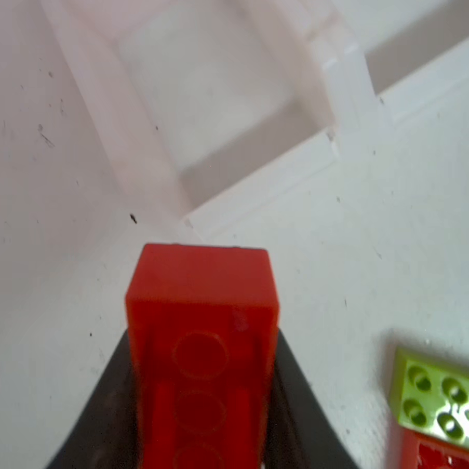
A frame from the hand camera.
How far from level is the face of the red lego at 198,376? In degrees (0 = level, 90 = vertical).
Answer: 25°
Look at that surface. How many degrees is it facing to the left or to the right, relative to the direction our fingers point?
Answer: left by 3°
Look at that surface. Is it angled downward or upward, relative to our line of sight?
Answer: down
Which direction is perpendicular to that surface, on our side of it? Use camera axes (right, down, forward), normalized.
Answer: [0.05, 0.43, -0.90]
